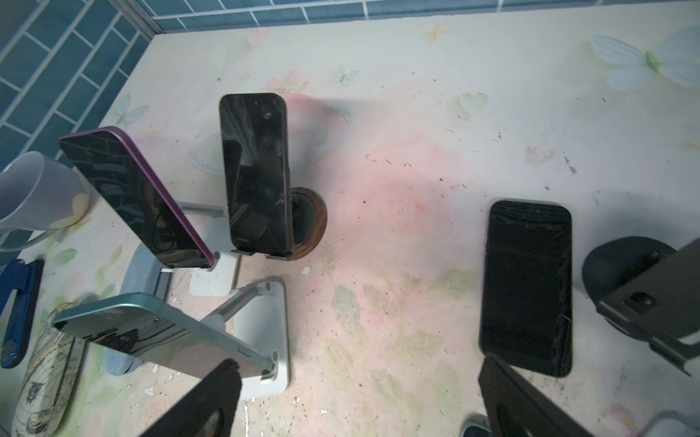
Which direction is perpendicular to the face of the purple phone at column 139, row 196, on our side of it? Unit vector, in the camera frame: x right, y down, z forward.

(-0.17, 0.60, -0.78)

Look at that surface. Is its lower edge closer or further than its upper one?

further

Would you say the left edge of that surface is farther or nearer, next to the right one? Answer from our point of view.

farther

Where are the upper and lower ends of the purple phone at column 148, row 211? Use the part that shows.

column 85, row 129 and column 196, row 275

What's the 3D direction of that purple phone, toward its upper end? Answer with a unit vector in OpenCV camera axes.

(-0.15, -0.80, -0.58)

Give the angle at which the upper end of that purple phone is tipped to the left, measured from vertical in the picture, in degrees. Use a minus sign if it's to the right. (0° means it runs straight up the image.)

37

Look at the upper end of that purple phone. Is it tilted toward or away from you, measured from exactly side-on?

toward

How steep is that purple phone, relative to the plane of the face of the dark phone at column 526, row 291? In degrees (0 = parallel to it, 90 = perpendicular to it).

58°

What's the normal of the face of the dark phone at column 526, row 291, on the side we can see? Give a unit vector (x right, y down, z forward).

(-0.29, -0.36, -0.88)

